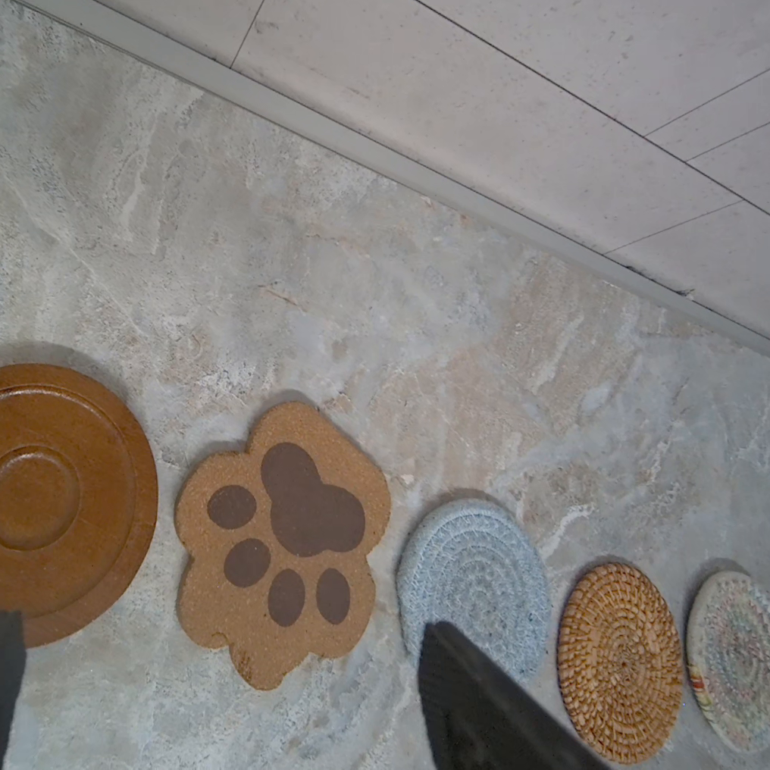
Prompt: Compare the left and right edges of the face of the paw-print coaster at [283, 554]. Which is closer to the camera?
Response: Left

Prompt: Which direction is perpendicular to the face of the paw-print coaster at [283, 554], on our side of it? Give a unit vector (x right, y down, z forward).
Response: x=0.59, y=-0.10, z=-0.81

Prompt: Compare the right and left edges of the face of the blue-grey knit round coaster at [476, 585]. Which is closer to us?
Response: Left

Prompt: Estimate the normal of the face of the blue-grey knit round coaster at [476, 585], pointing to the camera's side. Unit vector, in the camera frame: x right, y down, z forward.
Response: x=0.59, y=-0.11, z=-0.80

